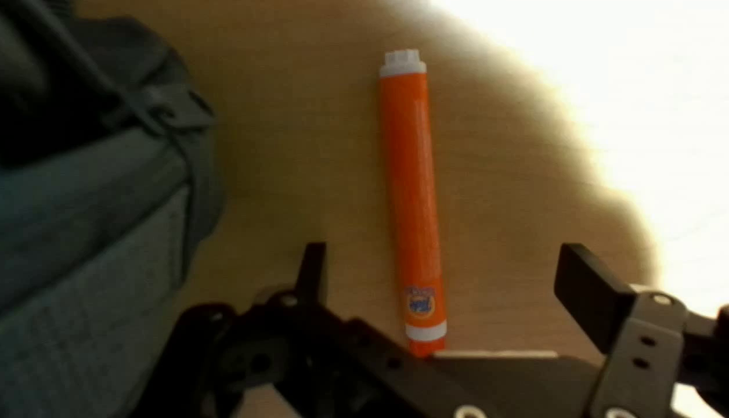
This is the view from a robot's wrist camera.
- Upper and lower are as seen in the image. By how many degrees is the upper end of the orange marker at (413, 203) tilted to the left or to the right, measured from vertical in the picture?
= 6 degrees left
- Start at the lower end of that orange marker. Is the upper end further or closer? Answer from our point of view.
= Closer
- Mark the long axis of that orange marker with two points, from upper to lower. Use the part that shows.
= (397, 50) and (428, 356)
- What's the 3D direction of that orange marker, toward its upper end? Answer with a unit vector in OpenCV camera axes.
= x=-0.13, y=-0.96, z=-0.24
